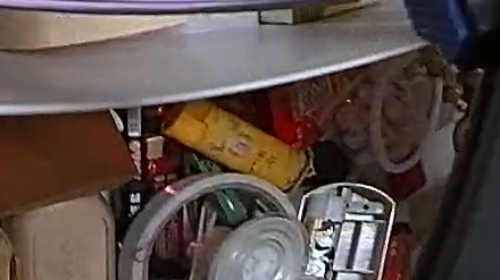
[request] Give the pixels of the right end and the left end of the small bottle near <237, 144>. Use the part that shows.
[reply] <301, 175> and <175, 110>
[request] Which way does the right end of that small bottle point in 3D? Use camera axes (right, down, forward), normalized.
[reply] x=0.70, y=0.42, z=0.57
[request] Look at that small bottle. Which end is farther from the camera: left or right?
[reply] Right
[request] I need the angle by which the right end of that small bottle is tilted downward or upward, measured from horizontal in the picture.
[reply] 27° down
